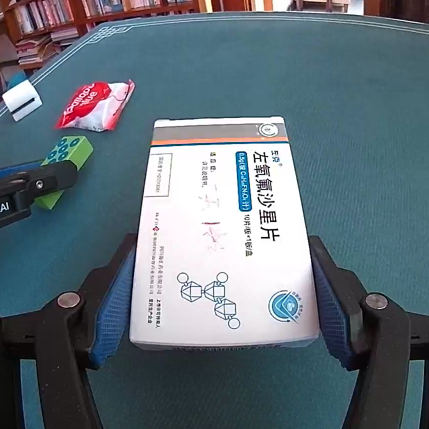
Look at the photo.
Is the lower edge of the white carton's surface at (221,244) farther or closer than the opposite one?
Closer
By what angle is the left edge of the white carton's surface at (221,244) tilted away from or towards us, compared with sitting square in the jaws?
Away by 1°
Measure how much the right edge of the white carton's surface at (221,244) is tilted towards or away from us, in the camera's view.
Towards by 1°
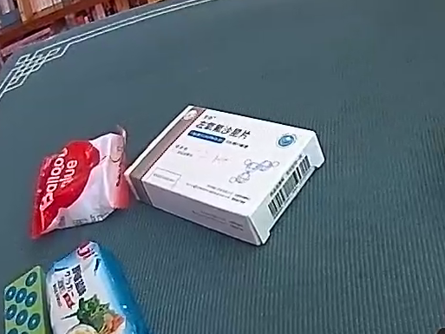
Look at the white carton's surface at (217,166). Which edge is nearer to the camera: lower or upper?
Lower
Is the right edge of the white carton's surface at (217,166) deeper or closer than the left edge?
Closer
